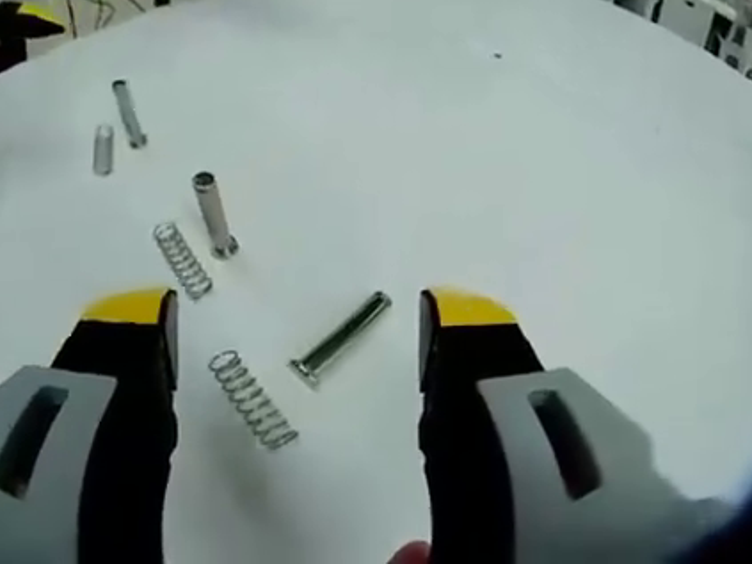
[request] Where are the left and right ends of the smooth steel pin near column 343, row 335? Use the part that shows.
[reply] column 299, row 374 and column 385, row 293
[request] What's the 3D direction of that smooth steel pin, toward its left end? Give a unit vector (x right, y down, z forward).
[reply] (-0.64, 0.65, -0.41)
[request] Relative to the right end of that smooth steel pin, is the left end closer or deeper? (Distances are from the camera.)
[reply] closer
